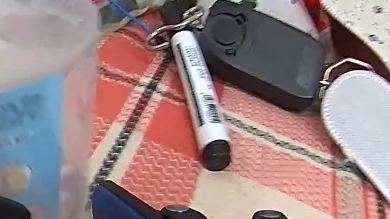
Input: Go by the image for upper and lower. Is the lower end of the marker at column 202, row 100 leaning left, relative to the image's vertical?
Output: No
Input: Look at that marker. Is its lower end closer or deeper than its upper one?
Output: Closer
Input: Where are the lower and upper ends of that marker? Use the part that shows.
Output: column 219, row 170 and column 181, row 30
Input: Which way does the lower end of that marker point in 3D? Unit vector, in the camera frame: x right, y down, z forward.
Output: x=0.19, y=0.71, z=-0.68
